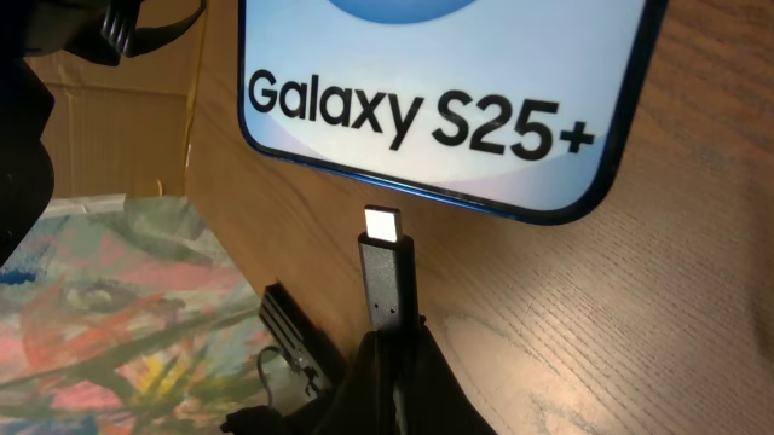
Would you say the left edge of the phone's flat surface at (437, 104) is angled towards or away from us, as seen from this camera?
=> away
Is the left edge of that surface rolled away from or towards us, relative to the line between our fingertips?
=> away
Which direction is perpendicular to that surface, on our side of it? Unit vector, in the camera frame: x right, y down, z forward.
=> x=-0.47, y=0.17, z=-0.87
